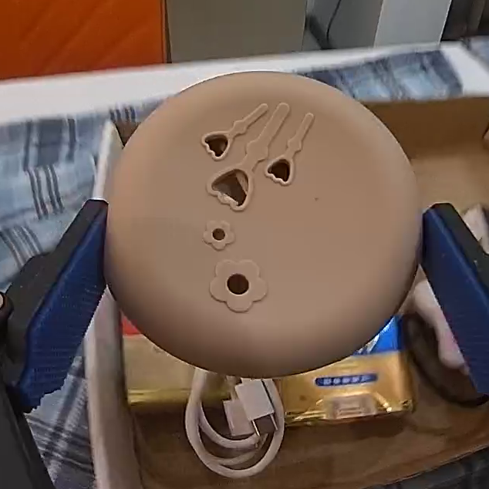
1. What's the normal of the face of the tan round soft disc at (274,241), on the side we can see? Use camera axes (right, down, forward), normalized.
x=-0.01, y=-0.19, z=-0.98
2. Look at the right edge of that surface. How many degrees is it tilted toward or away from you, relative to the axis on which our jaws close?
Away by 1 deg.
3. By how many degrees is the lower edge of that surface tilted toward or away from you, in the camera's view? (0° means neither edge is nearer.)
Toward by 12 deg.
